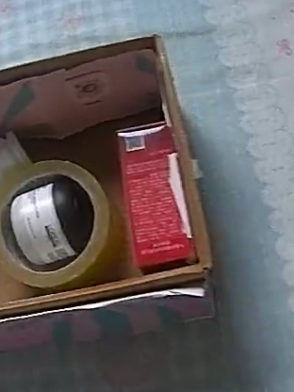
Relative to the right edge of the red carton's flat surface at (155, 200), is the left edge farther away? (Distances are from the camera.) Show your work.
Normal (right, down, forward): (-0.17, -0.30, -0.94)
Result: yes
